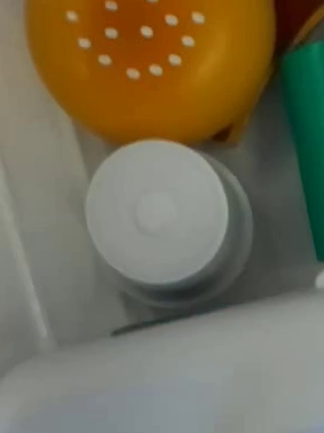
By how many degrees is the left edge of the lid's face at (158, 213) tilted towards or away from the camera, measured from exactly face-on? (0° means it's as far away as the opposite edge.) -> 10° away from the camera
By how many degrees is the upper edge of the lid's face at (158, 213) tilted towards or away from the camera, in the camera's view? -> 5° away from the camera
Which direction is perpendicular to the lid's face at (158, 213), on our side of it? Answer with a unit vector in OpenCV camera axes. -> x=-0.18, y=-0.08, z=-0.98
